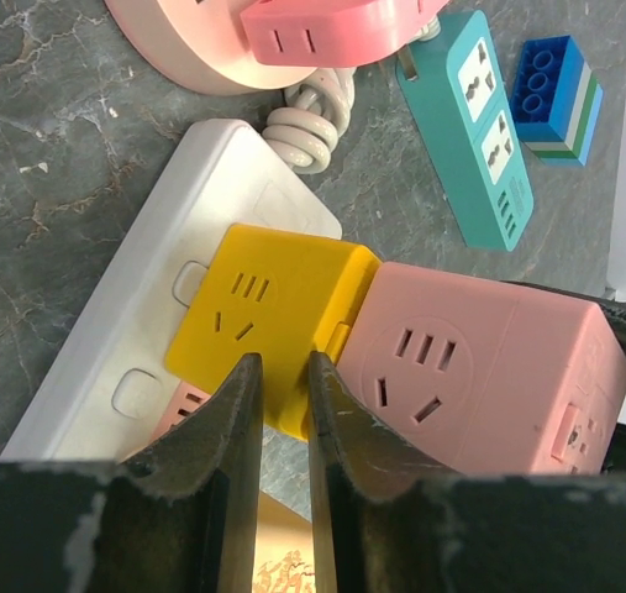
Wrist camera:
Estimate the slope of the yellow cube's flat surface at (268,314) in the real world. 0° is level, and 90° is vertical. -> 87 degrees
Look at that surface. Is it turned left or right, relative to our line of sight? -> Left
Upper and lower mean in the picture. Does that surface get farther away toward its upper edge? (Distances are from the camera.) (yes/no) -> Yes
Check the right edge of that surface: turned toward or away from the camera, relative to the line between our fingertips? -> Toward
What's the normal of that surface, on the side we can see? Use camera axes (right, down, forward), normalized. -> [-0.52, -0.36, -0.77]
